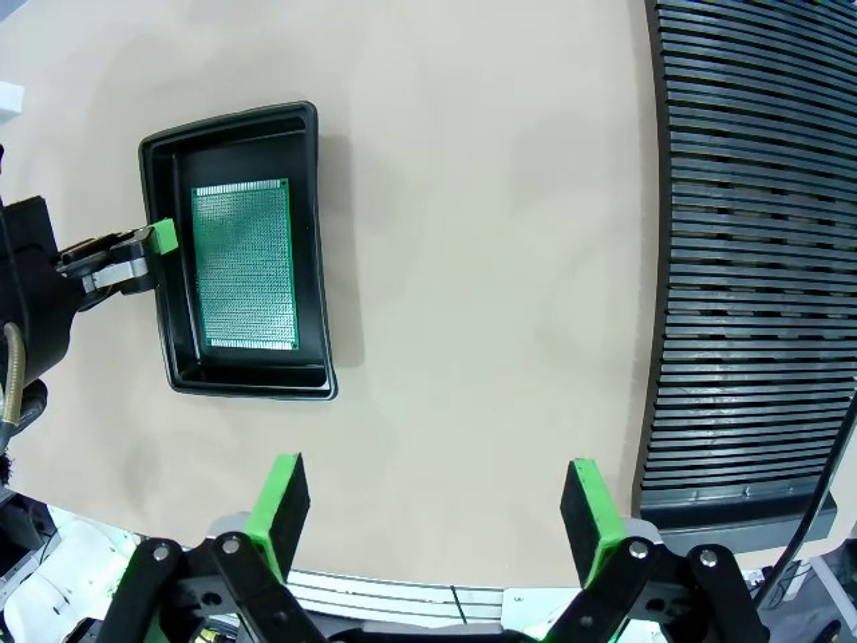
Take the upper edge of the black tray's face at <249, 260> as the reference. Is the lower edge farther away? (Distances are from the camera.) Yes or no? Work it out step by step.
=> Normal (right, down, forward): (-0.13, 0.26, -0.96)
Result: Yes
